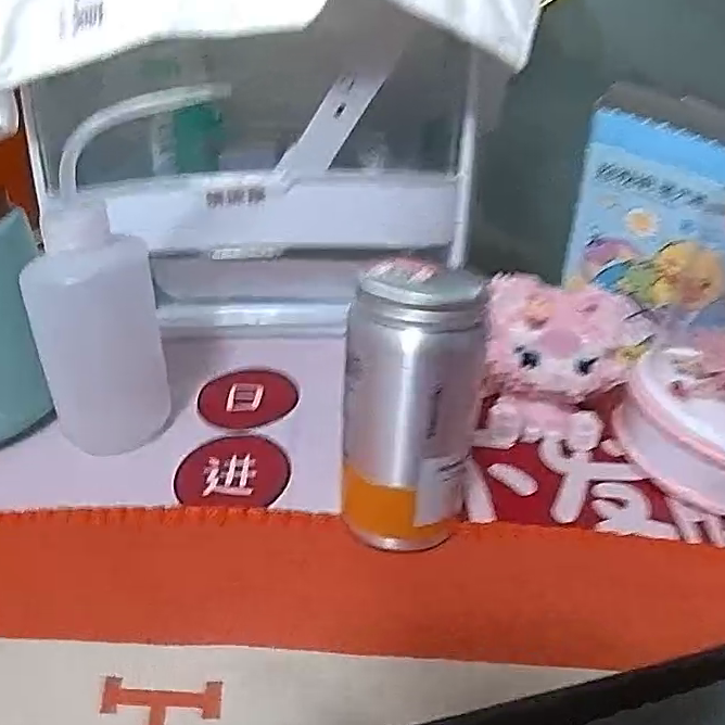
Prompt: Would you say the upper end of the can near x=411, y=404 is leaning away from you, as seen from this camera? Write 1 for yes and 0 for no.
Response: 0

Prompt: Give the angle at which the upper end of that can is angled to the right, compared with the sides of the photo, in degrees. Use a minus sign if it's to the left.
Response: 5

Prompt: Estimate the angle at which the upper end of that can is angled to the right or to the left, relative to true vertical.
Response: left by 1 deg

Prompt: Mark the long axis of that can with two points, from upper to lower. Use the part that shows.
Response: x=421, y=260 and x=398, y=550

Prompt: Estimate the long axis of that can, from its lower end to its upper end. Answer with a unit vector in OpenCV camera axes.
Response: [0.03, -0.92, -0.39]

